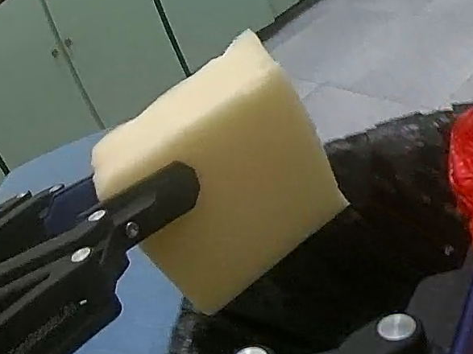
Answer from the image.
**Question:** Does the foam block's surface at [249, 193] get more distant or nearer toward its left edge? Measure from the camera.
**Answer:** Nearer.

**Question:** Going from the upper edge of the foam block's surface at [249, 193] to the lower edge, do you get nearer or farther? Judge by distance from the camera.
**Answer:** Farther.

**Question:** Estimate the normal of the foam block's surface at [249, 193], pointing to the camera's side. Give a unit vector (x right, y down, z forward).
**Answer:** x=0.27, y=0.46, z=-0.85

